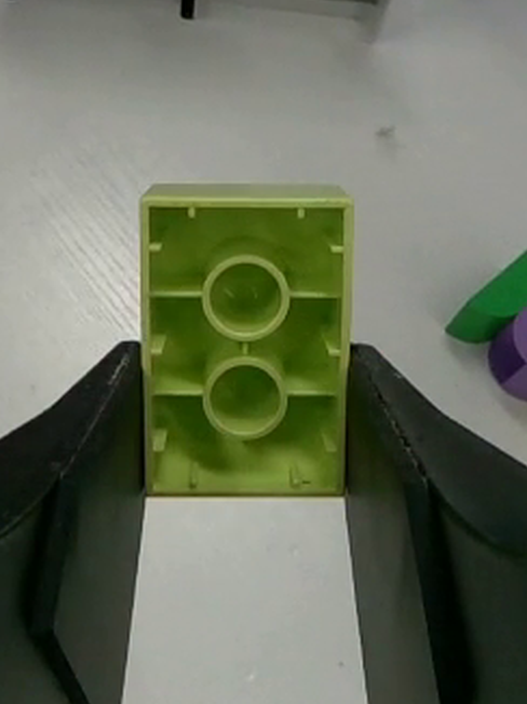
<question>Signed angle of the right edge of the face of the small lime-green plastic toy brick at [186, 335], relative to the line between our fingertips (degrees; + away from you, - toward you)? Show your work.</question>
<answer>Normal (right, down, forward): (0.00, 0.16, -0.99)
Line between the fingertips: (1.00, -0.01, 0.00)
Result: 0</answer>
